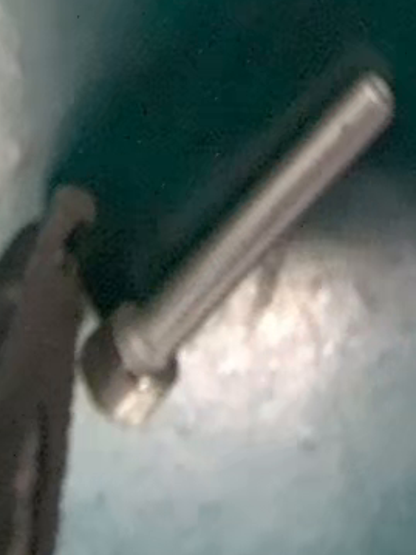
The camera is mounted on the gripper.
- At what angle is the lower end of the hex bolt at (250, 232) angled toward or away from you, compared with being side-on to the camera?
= away from me by 22 degrees
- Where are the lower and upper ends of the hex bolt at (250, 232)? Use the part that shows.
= (94, 400) and (389, 84)
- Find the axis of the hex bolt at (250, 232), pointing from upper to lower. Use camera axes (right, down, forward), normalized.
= (-0.68, 0.61, 0.40)
